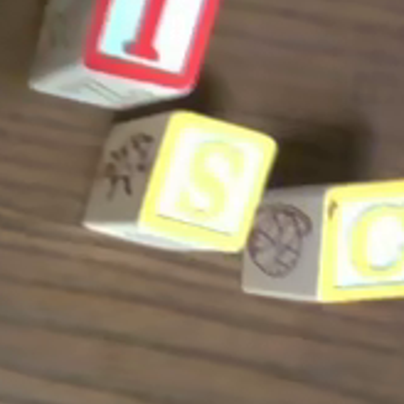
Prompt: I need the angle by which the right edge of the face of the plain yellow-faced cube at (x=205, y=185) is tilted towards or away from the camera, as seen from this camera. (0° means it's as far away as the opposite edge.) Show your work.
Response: Normal (right, down, forward): [0.56, 0.01, -0.83]
Result: away by 34 degrees

